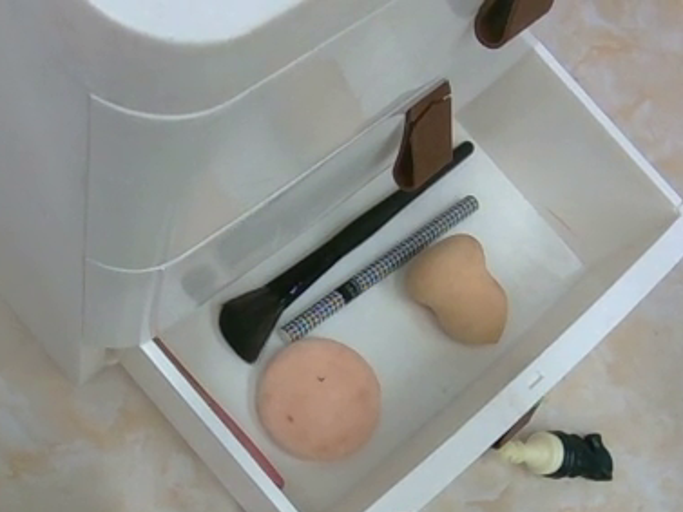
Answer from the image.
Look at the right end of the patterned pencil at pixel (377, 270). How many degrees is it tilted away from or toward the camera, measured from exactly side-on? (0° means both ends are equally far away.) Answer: Away by 33°.
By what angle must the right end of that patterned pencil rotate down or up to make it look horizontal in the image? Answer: Turn it down by 36°.
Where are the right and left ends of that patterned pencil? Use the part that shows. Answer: (477, 199) and (284, 337)
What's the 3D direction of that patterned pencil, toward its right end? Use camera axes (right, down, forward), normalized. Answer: (0.71, -0.48, 0.52)
